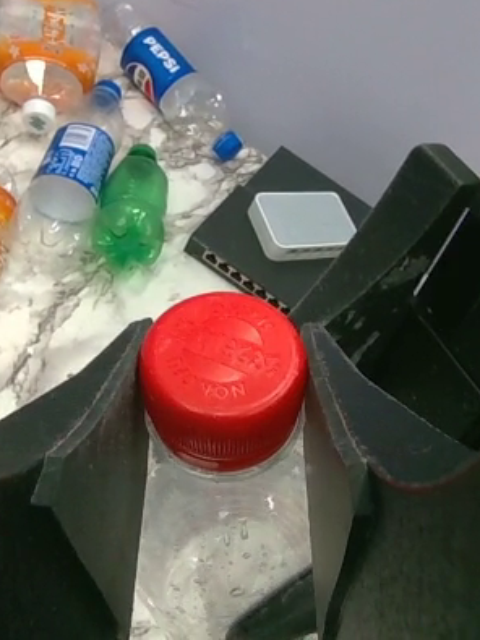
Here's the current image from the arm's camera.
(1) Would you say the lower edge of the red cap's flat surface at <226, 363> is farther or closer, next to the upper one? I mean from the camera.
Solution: closer
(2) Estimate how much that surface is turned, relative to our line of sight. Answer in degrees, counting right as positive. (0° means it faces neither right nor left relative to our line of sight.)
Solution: -2
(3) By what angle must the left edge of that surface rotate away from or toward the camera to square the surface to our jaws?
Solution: turn it 1 degree away from the camera
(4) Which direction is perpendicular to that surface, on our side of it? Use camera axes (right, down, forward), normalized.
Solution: (-0.01, -0.62, -0.79)
